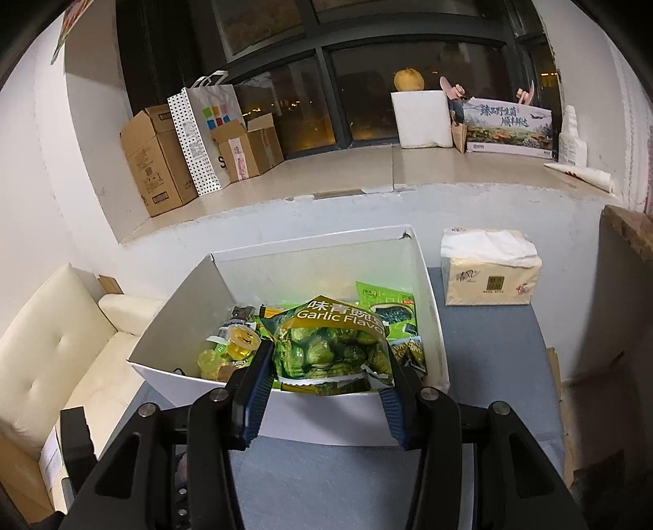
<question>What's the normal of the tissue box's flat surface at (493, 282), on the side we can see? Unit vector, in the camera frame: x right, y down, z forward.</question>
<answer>[-0.28, 0.59, -0.76]</answer>
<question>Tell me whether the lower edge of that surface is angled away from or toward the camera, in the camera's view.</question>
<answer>away</answer>
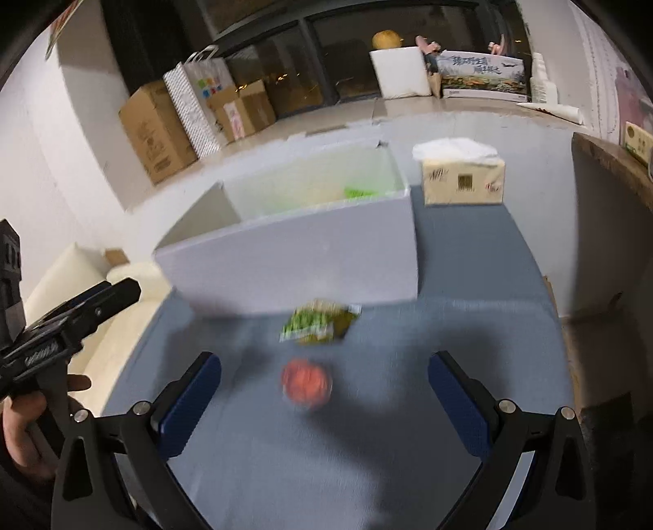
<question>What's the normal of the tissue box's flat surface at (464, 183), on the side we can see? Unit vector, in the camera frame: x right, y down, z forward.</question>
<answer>[-0.23, 0.70, -0.67]</answer>
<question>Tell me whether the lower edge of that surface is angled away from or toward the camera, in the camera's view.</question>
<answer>away</answer>
